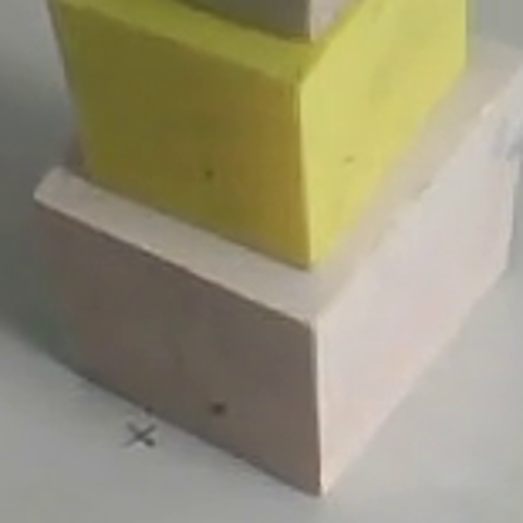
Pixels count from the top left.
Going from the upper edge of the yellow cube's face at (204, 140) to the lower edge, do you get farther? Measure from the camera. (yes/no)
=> Yes
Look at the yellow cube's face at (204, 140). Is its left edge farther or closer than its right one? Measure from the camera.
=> Farther
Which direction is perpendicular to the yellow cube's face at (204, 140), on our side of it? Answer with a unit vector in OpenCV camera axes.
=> x=-0.50, y=0.72, z=-0.48
